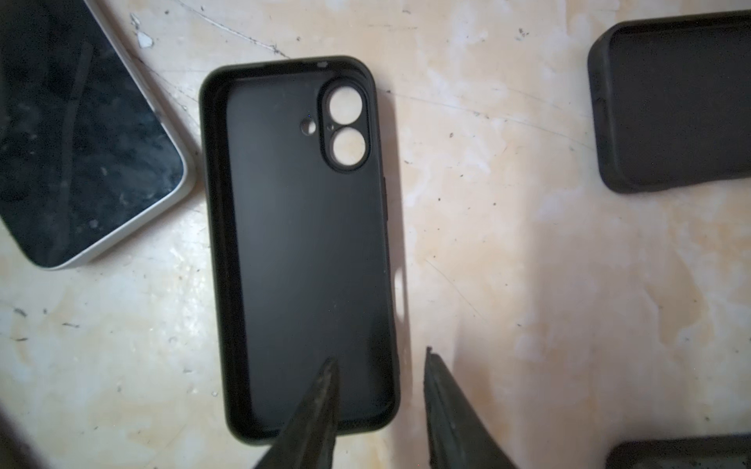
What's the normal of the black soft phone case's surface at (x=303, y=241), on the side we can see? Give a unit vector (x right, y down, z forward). (0.04, 0.02, -1.00)
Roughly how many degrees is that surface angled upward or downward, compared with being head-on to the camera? down by 2 degrees
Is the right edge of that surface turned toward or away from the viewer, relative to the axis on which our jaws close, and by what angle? away by 3 degrees
